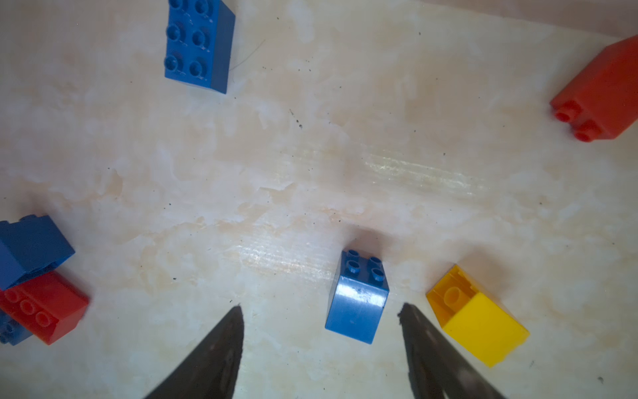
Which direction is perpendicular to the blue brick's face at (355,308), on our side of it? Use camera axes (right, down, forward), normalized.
[-0.14, 0.23, -0.96]
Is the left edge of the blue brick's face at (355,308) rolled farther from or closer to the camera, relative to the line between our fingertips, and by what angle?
8 deg farther from the camera
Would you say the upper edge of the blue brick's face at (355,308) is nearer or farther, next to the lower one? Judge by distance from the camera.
nearer
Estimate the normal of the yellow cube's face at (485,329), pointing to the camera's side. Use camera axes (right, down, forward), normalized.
[-0.16, 0.22, -0.96]
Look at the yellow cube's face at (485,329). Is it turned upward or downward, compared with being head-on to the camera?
downward
